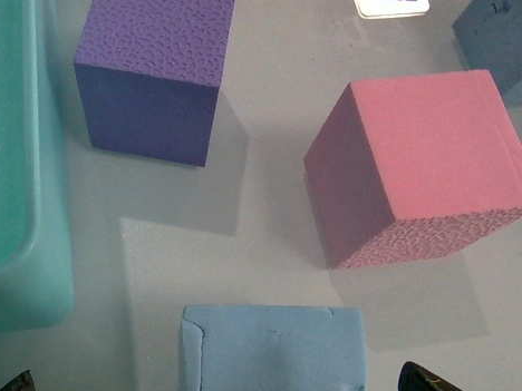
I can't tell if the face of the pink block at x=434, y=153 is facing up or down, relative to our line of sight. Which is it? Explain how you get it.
Normal (right, down, forward): (0.19, -0.45, -0.87)
Result: Up.
